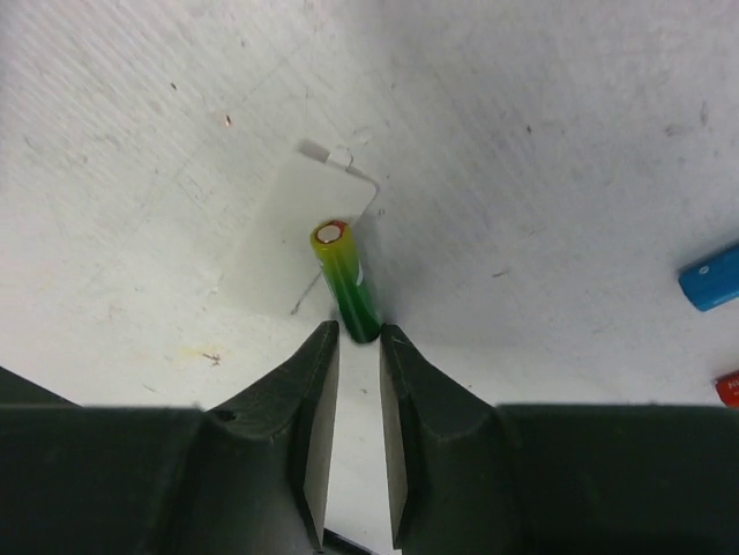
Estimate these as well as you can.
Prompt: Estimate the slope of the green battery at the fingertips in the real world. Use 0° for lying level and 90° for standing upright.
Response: 2°.

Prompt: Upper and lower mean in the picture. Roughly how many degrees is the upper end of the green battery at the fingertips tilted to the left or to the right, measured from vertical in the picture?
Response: Left by 20°.

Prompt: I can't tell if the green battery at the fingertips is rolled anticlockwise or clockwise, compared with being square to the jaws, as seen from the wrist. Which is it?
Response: Anticlockwise.

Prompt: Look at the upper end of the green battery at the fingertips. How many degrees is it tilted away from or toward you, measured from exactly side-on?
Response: Toward by 46°.

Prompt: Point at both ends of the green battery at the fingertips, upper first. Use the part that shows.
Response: 325,222 and 369,342

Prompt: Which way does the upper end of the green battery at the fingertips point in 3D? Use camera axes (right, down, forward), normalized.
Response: (-0.21, -0.67, -0.71)

